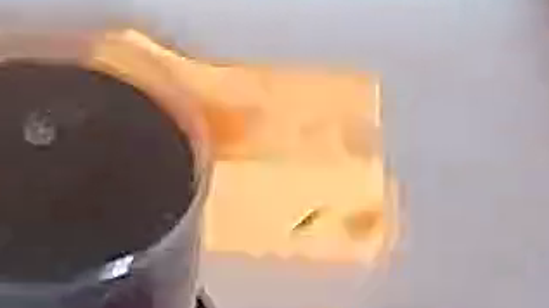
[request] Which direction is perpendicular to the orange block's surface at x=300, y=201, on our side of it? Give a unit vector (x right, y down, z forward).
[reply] x=0.12, y=0.68, z=-0.72
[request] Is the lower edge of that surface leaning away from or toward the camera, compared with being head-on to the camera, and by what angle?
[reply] 46 degrees away
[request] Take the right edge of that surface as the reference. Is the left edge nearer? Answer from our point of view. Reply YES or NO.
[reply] YES
